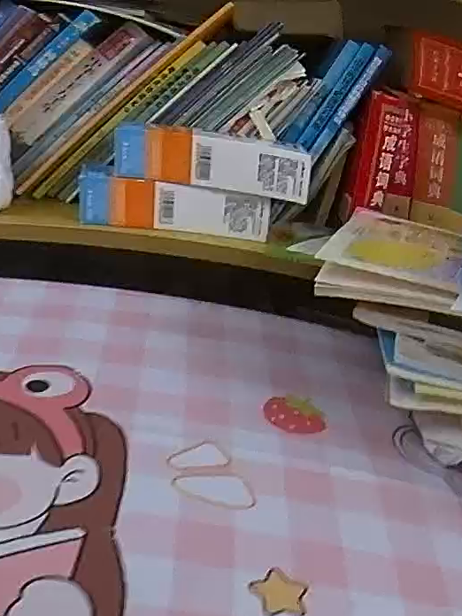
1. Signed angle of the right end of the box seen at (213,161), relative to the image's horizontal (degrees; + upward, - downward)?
-9
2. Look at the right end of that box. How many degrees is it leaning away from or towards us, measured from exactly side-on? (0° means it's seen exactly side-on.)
Away by 2 degrees
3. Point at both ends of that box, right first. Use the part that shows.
(310,180) and (114,149)
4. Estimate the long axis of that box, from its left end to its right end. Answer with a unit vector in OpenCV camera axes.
x=0.99, y=0.14, z=0.09
